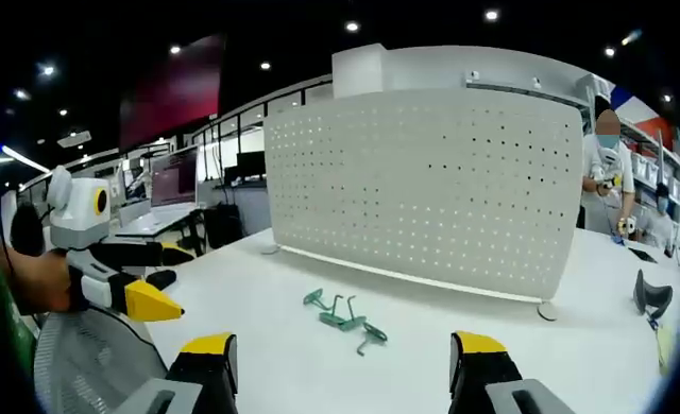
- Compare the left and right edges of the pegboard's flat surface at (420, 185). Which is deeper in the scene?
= left
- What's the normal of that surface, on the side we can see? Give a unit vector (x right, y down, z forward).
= x=-0.53, y=0.21, z=-0.82
